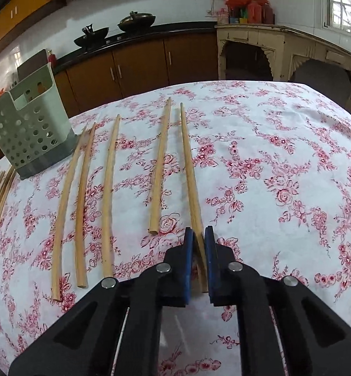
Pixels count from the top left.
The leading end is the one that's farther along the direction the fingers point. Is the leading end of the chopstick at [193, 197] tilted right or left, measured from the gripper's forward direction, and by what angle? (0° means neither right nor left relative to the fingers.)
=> 9 degrees left
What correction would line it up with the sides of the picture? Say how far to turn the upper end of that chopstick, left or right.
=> turn it 8 degrees right
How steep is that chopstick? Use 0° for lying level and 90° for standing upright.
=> 1 degree
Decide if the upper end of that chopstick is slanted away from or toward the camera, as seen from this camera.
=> away
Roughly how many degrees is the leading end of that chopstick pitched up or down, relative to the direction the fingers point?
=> 35 degrees up
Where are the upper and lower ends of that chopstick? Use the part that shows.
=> [181, 103] and [206, 292]
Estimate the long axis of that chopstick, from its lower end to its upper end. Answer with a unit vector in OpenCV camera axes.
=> (-0.04, -0.75, 0.65)
